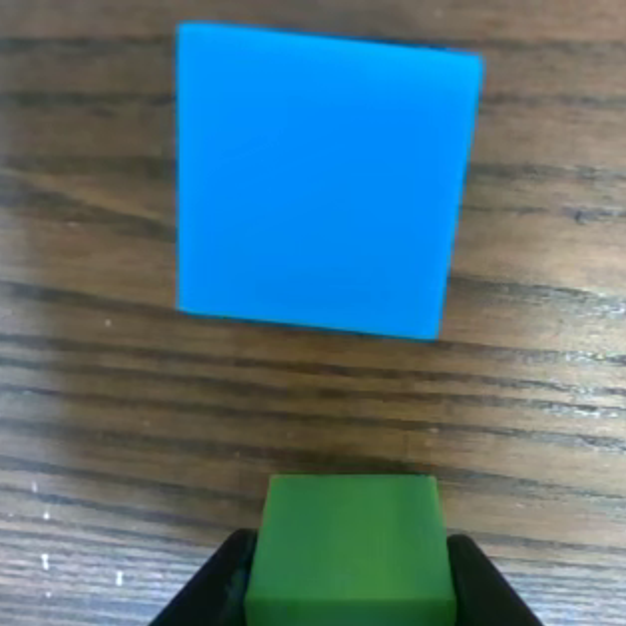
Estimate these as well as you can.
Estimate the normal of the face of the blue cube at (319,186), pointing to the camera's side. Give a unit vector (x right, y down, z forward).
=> (-0.12, 0.27, -0.95)
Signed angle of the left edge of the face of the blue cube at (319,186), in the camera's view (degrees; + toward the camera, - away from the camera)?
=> -6
